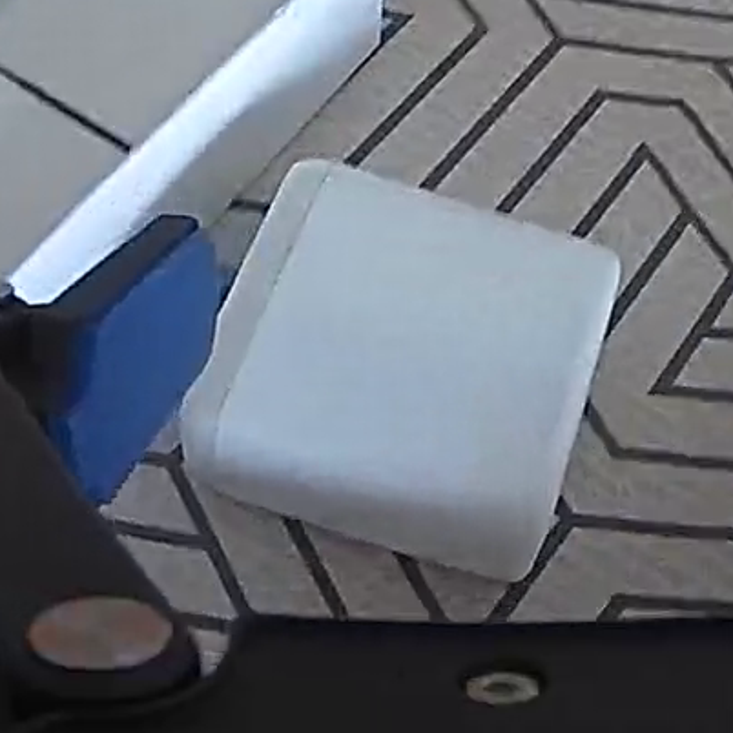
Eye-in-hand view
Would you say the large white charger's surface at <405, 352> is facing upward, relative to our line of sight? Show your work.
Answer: Normal (right, down, forward): x=0.06, y=-0.41, z=-0.91
Result: yes
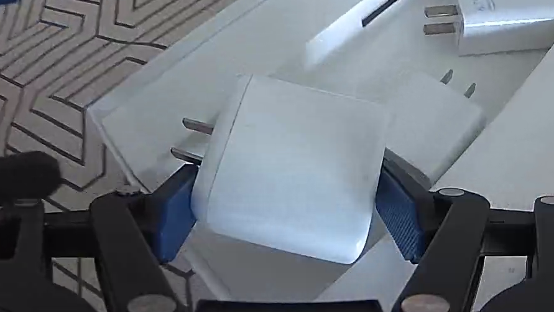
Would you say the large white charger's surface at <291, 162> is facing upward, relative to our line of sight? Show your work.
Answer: Normal (right, down, forward): x=-0.04, y=-0.33, z=-0.94
Result: yes
